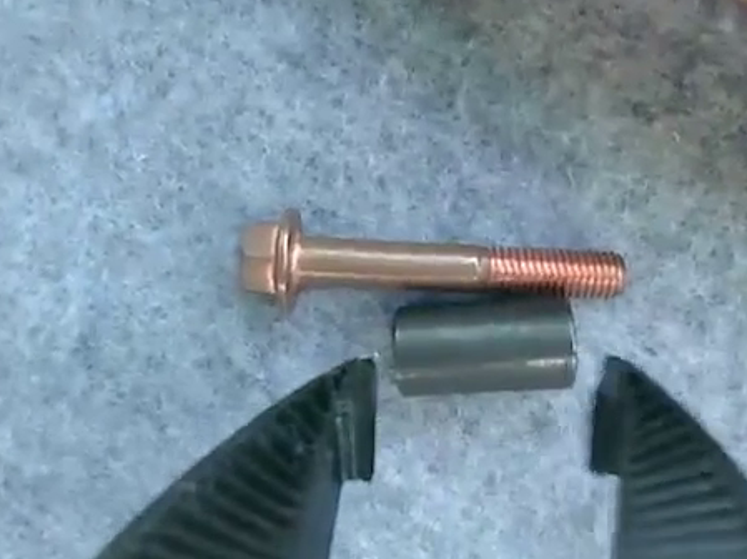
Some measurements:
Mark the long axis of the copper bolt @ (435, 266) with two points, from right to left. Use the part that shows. (626, 274) and (239, 257)
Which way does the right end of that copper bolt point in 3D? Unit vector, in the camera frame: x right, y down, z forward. (0.99, 0.05, -0.11)
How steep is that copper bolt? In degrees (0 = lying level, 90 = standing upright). 3 degrees
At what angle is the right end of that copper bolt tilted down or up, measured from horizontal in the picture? Down by 2 degrees
